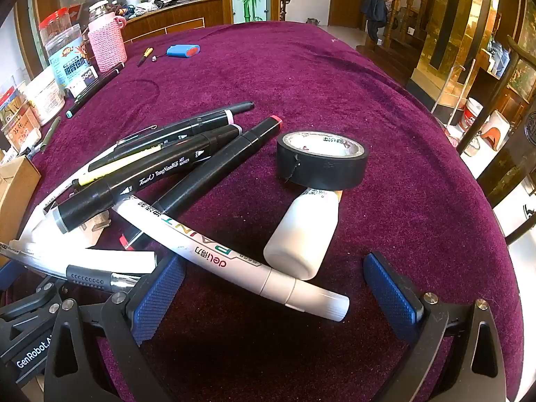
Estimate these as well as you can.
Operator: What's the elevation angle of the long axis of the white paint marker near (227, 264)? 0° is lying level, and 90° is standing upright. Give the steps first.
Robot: Ends: right (347, 311); left (117, 198)
Axis, left to right (right, down, forward): x=0.91, y=0.39, z=-0.12
Up: x=-0.02, y=-0.53, z=-0.85
Result: 7 degrees
